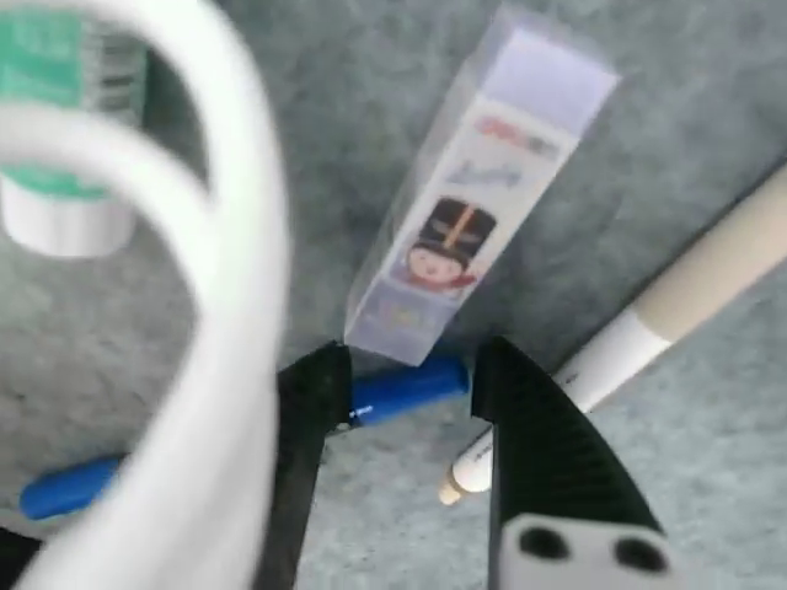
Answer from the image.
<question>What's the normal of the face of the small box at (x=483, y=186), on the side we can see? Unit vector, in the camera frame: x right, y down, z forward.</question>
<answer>(-0.06, 0.64, -0.77)</answer>
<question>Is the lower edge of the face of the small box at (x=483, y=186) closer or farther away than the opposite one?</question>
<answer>farther away</answer>
